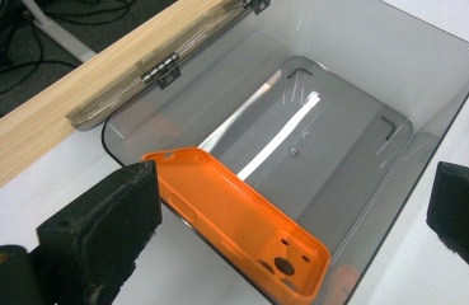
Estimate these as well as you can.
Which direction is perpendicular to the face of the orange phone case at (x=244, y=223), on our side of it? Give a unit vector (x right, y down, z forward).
(0.42, -0.79, -0.44)
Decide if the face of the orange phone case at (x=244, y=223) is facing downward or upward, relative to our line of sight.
Upward.
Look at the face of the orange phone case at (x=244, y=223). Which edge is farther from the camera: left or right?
The right edge.
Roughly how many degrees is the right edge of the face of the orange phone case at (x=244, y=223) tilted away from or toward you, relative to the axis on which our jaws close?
28° away from me.
